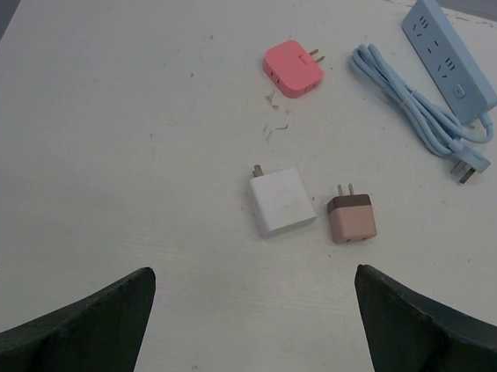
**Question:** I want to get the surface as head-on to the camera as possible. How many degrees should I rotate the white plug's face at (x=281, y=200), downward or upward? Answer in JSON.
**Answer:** {"turn": "down", "degrees": 21}

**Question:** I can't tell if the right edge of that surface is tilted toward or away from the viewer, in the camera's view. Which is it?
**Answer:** away

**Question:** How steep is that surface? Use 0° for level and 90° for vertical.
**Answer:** 1°

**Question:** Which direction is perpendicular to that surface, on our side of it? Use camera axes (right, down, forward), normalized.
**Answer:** (0.13, -0.39, -0.91)

